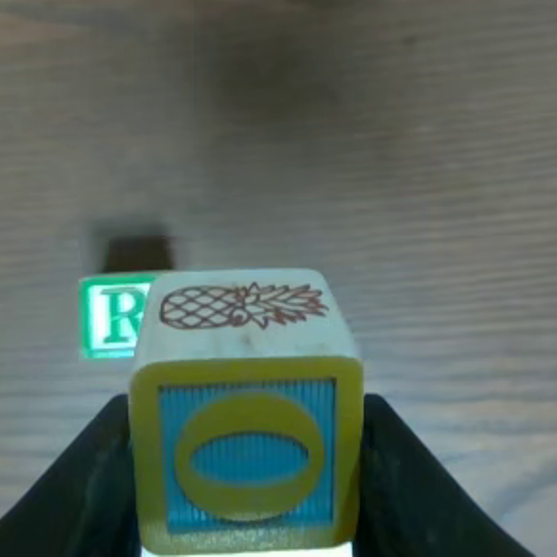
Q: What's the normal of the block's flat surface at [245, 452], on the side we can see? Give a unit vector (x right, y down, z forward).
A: (0.10, 0.24, -0.97)
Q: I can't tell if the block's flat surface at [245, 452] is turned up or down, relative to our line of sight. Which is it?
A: down
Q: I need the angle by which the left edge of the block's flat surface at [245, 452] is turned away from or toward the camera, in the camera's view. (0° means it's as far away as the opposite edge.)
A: toward by 3 deg
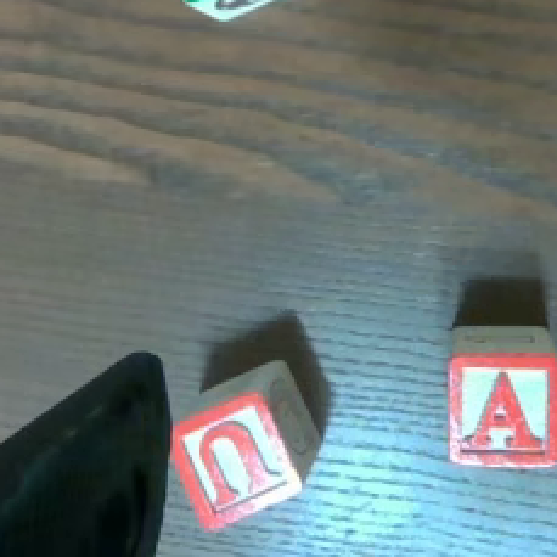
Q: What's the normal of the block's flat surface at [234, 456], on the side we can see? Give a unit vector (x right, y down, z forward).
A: (-0.20, 0.18, -0.96)
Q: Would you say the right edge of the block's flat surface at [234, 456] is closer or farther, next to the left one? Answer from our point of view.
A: closer
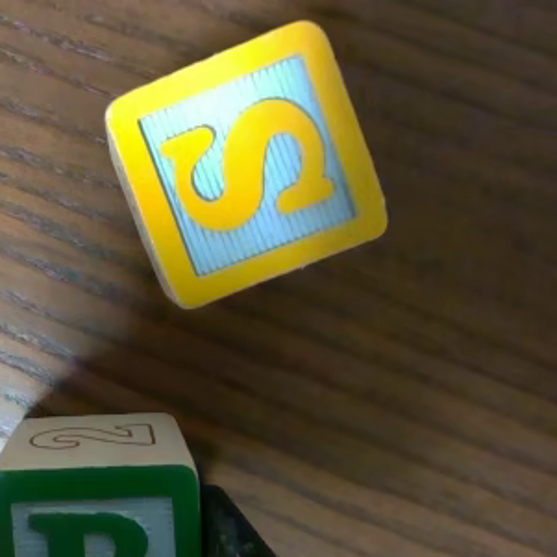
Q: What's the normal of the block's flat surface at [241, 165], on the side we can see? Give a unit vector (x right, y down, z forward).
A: (0.23, 0.01, -0.97)
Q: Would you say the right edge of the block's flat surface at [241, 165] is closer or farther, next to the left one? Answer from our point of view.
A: farther
